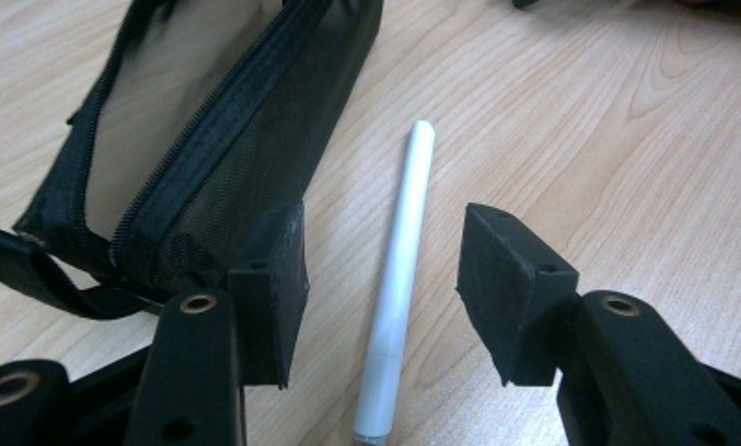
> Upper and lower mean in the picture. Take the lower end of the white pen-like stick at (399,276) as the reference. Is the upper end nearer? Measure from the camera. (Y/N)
N
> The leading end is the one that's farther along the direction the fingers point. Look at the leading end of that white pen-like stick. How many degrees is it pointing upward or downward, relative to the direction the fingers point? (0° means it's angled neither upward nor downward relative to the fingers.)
42 degrees up
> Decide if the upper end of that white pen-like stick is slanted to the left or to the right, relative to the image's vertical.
right
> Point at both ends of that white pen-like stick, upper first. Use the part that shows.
(424,121) and (370,444)
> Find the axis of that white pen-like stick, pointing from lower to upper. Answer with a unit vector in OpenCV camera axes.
[0.19, -0.84, 0.51]
